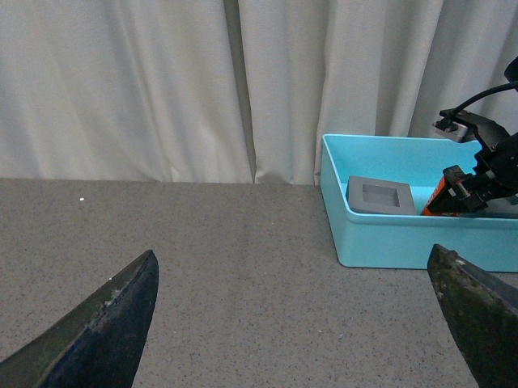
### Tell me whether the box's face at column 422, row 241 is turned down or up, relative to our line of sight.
Down

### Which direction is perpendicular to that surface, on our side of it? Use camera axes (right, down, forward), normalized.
(-0.05, 0.65, -0.76)

